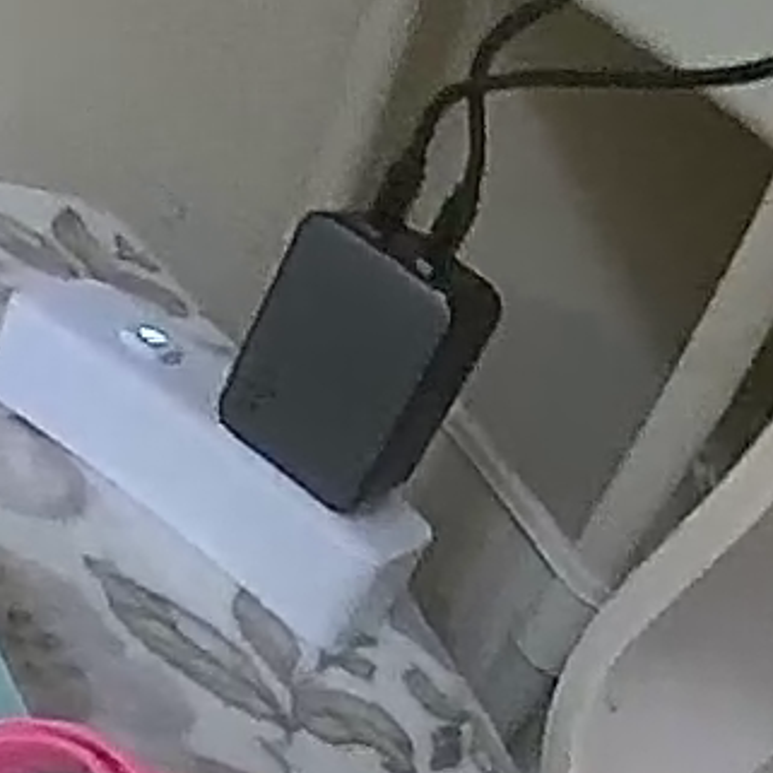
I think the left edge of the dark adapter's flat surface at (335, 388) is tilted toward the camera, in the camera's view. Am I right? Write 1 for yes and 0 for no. 0
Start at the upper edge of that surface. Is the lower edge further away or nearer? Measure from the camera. Further away
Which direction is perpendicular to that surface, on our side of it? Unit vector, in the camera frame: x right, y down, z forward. (-0.32, 0.21, -0.92)
